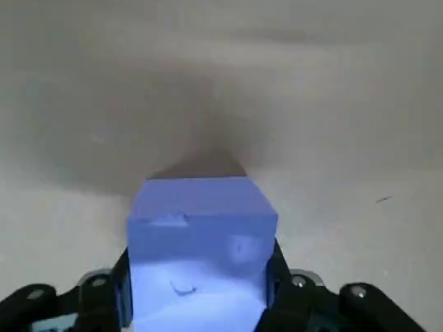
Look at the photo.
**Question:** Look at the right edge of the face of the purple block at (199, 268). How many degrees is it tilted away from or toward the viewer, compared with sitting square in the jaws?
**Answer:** 7 degrees away

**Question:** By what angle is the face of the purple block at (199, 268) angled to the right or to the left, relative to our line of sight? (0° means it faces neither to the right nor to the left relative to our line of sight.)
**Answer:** 3 degrees right

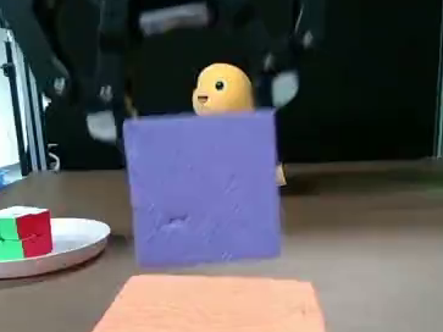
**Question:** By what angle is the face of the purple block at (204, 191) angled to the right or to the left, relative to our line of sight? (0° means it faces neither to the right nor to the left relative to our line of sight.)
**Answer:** 6 degrees left

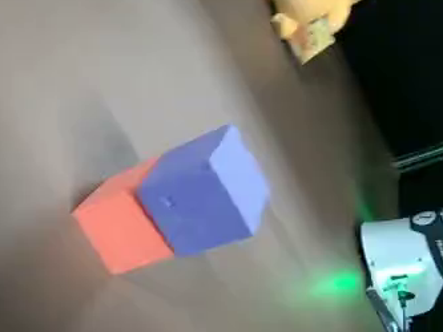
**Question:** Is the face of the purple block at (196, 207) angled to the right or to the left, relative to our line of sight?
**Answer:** Left

